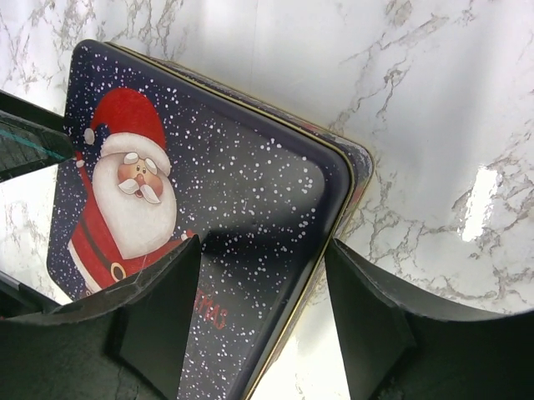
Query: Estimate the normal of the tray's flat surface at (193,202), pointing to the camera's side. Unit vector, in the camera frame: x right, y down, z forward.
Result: [-0.50, 0.14, -0.86]
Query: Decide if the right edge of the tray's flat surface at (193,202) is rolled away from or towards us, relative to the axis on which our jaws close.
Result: towards us
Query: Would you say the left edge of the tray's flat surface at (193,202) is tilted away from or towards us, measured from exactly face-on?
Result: away from us
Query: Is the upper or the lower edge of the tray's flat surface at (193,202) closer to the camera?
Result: the upper edge
